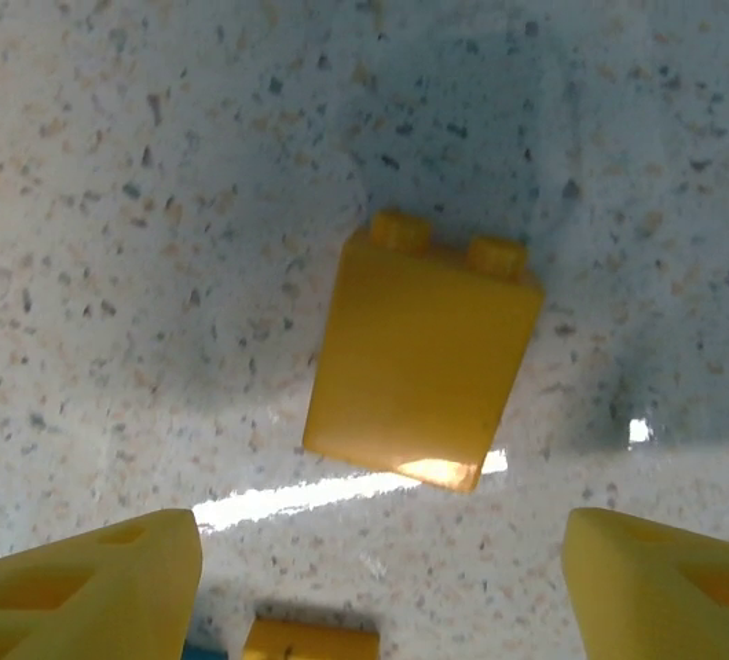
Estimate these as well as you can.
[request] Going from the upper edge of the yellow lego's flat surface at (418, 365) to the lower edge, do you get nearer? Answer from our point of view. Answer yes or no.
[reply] no
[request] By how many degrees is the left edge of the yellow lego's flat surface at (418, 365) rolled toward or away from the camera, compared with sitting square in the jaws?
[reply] away from the camera by 6°
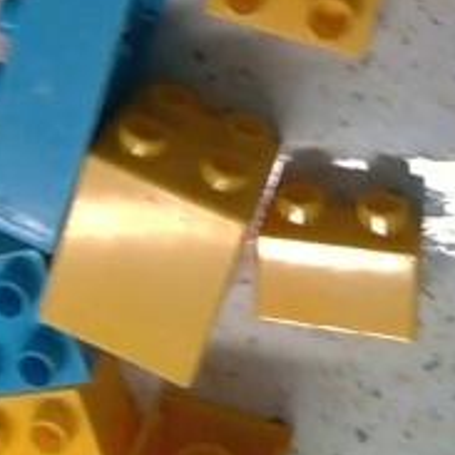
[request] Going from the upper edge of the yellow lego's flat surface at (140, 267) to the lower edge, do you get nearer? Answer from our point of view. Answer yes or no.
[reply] no
